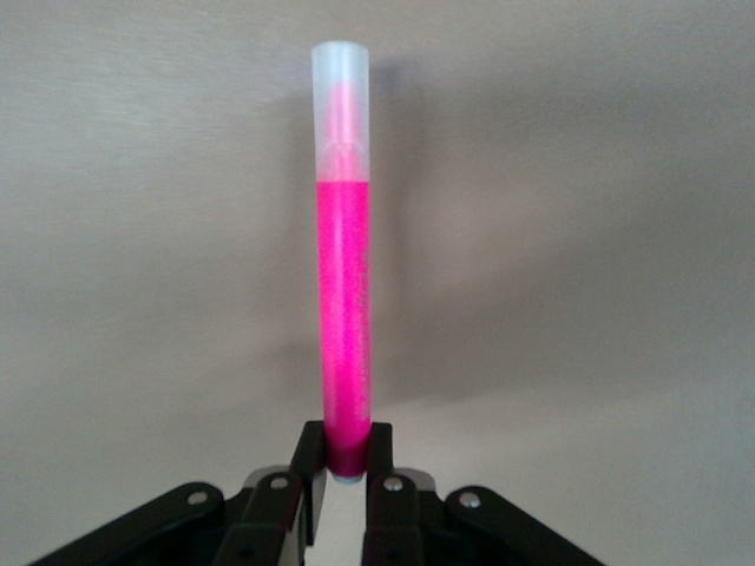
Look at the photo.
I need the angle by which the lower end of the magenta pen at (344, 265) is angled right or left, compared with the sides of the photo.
Right by 2 degrees
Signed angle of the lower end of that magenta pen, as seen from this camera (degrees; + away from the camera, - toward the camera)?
10
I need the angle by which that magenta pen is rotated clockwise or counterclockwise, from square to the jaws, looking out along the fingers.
0 degrees
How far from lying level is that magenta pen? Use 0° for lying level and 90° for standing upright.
11 degrees
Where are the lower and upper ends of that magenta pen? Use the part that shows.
(351, 481) and (336, 41)
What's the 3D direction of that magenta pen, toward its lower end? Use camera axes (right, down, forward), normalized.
(0.02, 0.98, 0.18)
